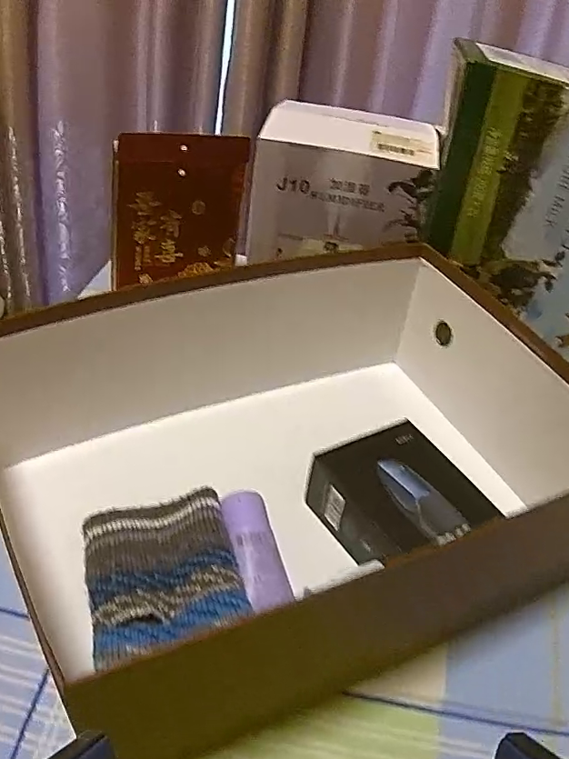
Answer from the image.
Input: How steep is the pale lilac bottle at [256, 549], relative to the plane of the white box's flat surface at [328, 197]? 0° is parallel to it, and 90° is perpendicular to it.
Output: 63°
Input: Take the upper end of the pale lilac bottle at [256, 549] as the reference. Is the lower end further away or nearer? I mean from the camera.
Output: nearer
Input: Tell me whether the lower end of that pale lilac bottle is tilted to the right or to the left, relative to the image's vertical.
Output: to the right
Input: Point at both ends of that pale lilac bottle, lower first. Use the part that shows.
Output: [273, 607] and [238, 490]
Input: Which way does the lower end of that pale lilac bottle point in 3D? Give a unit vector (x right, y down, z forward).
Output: [0.27, 0.73, -0.63]
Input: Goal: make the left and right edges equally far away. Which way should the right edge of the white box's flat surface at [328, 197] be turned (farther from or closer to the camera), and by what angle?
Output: turn it 6° farther from the camera
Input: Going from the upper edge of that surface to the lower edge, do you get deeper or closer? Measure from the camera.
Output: deeper
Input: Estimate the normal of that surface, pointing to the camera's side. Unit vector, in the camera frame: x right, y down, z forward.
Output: [-0.15, 0.58, -0.80]
